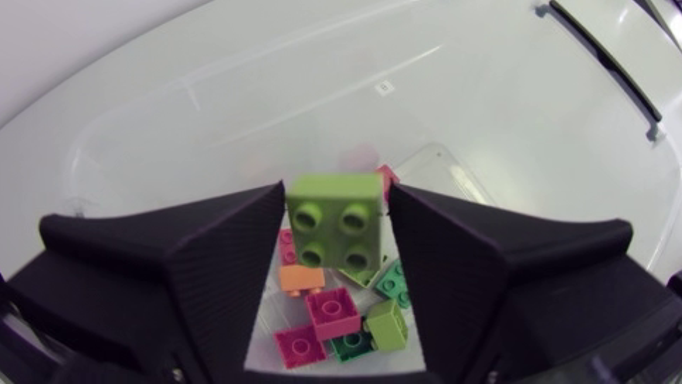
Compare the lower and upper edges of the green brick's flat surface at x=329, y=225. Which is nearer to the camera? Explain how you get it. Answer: Normal (right, down, forward): [-0.06, 0.46, -0.88]
Result: Upper.
